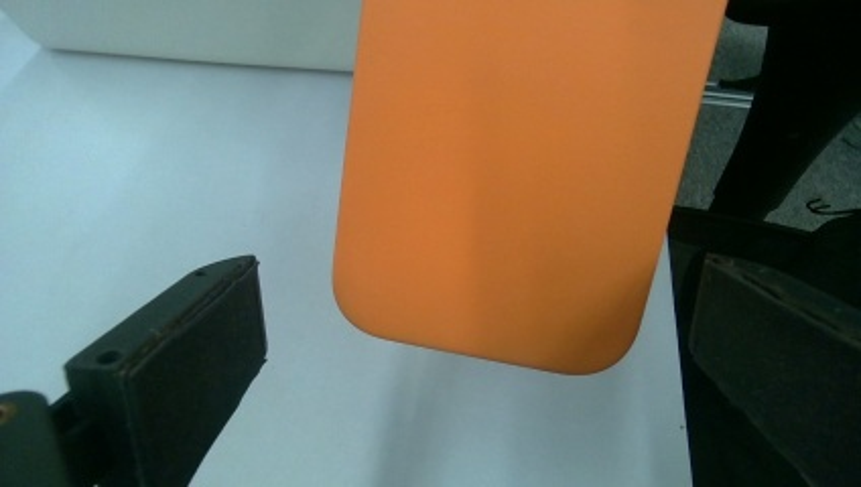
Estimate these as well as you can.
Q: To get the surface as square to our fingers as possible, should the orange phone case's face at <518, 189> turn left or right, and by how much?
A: turn it 7 degrees right
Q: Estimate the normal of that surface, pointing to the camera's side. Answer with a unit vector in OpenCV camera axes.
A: [-0.12, 0.18, -0.98]
